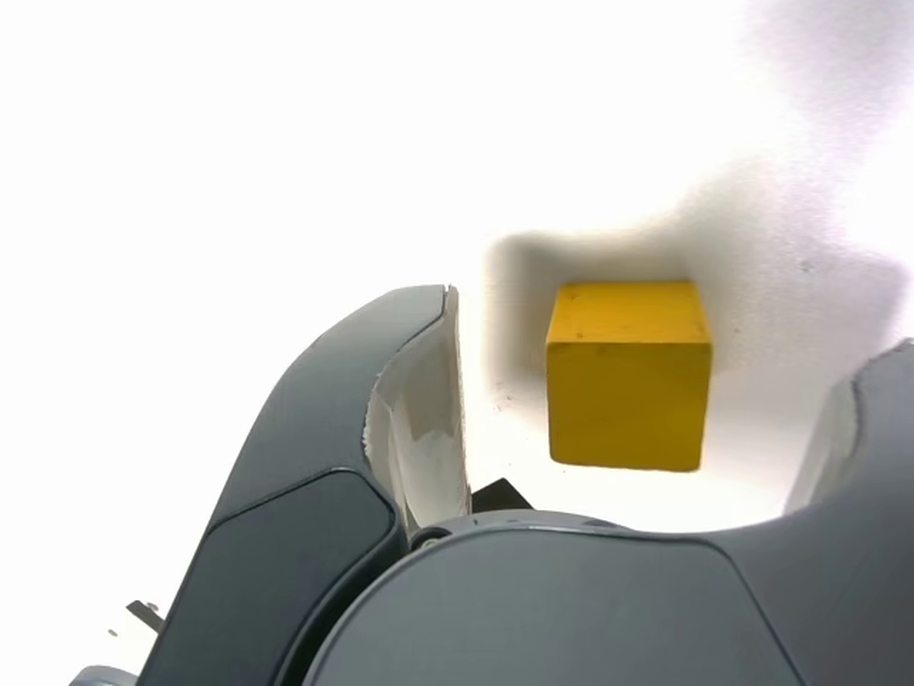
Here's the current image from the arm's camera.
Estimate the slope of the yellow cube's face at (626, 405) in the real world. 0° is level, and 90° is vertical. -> 1°
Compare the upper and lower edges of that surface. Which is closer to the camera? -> upper
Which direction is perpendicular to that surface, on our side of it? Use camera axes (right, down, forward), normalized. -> (-0.26, 0.44, -0.86)
